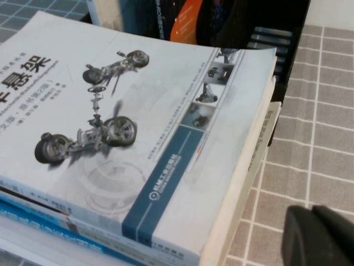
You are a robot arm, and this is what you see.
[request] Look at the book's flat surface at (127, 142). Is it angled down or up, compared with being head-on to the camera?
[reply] Up.
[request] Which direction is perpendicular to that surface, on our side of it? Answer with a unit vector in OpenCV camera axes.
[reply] x=-0.02, y=-0.65, z=-0.76
